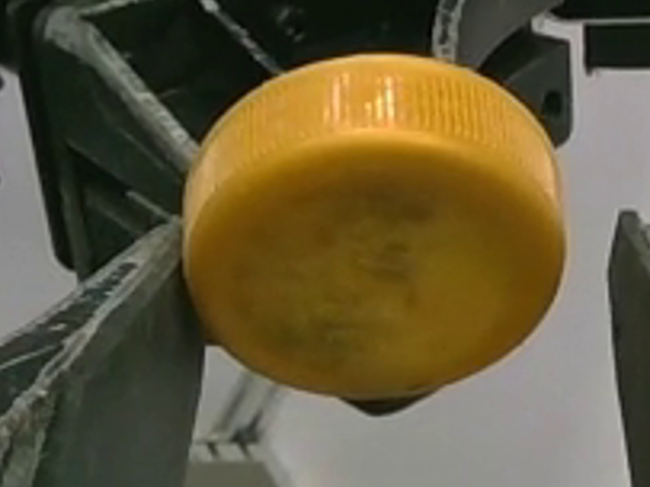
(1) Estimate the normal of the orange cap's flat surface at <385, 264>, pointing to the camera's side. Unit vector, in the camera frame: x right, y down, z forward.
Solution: (-0.02, 0.61, -0.79)
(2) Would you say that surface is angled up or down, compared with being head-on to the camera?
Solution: Down.
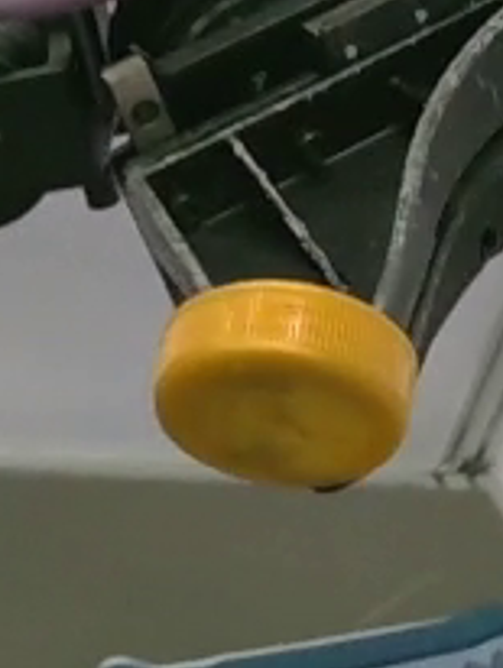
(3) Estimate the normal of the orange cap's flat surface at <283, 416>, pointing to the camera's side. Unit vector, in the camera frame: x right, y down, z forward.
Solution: (-0.12, 0.74, -0.67)
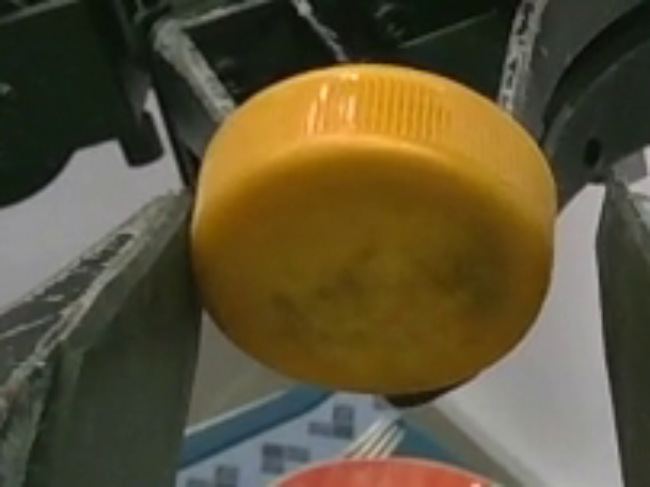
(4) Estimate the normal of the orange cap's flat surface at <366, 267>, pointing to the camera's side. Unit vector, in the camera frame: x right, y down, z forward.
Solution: (-0.14, 0.63, -0.76)
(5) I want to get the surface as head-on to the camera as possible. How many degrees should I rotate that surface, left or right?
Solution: Turn it right by 9 degrees.
